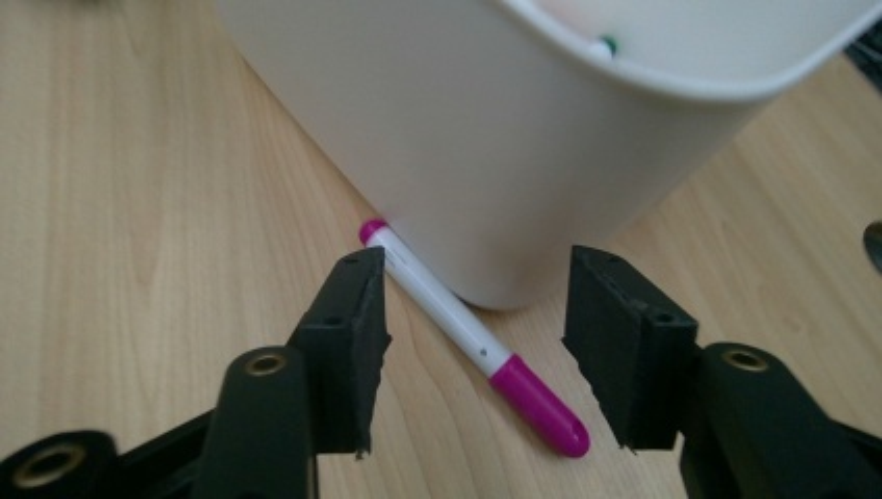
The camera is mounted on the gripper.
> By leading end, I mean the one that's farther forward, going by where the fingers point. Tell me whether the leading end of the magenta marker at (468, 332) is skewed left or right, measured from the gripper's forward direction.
Left
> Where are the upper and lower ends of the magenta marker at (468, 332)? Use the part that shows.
(364, 223) and (585, 454)
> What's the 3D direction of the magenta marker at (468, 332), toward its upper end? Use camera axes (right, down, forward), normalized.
(-0.68, -0.69, 0.23)
